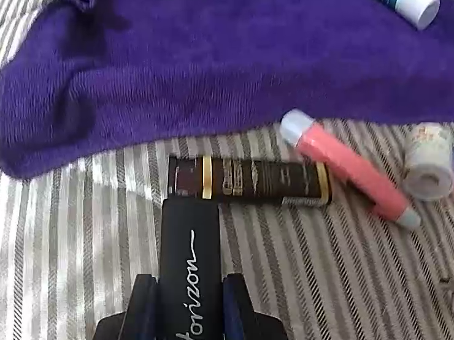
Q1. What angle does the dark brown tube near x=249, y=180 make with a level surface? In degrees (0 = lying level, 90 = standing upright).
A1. 1 deg

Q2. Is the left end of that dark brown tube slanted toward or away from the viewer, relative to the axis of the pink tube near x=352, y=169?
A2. Toward

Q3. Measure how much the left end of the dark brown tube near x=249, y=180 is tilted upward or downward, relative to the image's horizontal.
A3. Up by 4 deg

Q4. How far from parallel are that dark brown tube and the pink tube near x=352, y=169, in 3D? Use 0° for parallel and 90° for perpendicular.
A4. 41 deg

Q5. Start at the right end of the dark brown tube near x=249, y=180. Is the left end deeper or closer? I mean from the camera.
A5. Closer

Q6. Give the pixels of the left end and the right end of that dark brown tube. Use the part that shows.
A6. x=167, y=175 and x=332, y=186

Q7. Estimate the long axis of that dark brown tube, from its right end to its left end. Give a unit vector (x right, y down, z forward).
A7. (-0.99, -0.07, -0.13)

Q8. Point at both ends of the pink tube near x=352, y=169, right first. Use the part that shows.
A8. x=419, y=225 and x=283, y=116

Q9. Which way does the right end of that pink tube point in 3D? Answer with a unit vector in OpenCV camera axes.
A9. (0.75, 0.60, -0.27)

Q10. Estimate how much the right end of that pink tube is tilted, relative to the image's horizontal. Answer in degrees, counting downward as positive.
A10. 39

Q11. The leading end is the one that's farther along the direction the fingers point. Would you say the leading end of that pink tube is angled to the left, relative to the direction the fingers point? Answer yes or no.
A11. Yes

